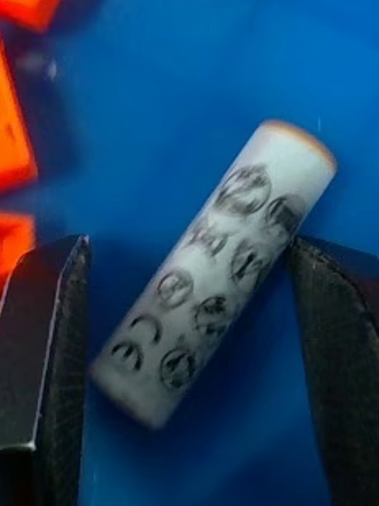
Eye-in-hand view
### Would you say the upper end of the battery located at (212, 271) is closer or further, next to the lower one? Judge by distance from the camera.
Further.

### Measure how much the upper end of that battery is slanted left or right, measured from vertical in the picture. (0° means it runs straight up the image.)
35° right.

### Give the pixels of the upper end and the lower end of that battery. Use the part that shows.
(310, 134) and (116, 406)

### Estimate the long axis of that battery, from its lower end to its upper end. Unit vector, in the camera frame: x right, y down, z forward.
[0.57, -0.80, 0.20]

